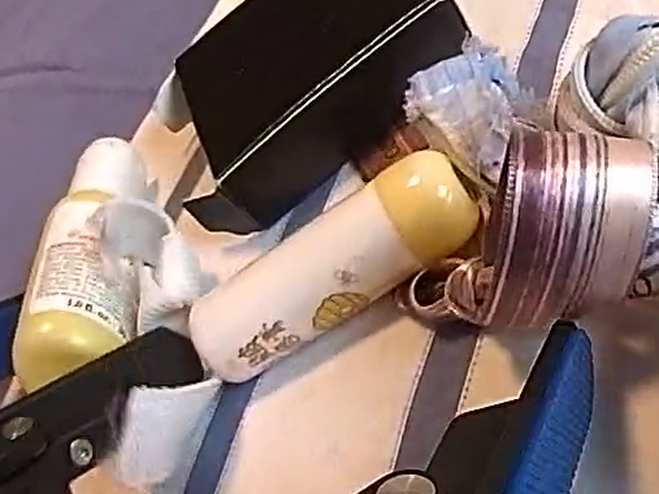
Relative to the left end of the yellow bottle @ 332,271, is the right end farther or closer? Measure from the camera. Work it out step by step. Ends: right 465,186; left 203,358
Axis, left to right (right, down, forward): x=0.80, y=-0.51, z=-0.33
Result: Closer
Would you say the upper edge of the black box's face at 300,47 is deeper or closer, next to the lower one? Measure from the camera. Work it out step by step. Normal (right, down, forward): x=-0.56, y=-0.52, z=-0.64
Result: Deeper
